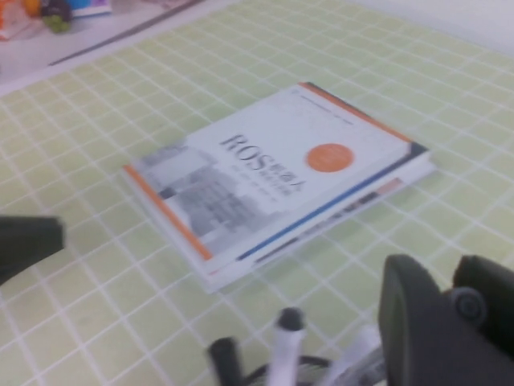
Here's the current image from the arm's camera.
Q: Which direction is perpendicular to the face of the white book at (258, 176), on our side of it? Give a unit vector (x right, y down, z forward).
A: (-0.09, -0.74, -0.67)
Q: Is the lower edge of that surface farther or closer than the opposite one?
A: Closer.
